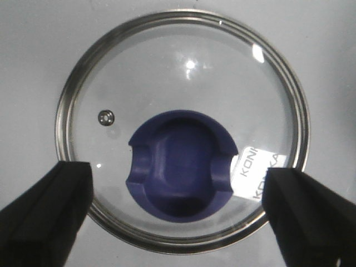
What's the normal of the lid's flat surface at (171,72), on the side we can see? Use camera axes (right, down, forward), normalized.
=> x=-0.01, y=0.22, z=-0.97
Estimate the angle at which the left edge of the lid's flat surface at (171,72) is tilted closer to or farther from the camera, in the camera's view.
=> 2 degrees farther
